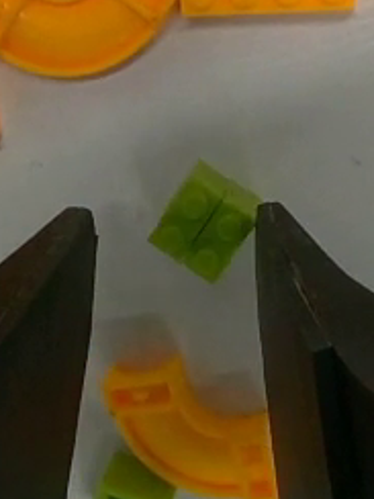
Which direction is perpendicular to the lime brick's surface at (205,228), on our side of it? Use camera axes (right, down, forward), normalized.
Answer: x=-0.18, y=0.37, z=-0.91
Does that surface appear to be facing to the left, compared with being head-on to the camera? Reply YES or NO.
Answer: YES
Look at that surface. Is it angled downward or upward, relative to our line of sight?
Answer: Downward
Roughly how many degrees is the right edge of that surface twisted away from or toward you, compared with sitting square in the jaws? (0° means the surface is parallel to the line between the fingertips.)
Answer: 9 deg toward me
